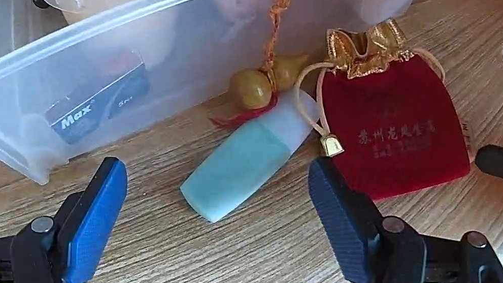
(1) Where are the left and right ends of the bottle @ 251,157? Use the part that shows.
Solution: 193,207 and 307,103
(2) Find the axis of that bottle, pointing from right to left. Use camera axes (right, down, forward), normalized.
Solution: [-0.71, 0.64, -0.29]
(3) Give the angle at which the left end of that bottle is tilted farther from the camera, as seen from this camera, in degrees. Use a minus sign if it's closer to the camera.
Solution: -16
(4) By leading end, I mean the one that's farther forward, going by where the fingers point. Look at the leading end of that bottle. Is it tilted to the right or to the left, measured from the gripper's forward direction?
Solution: To the right
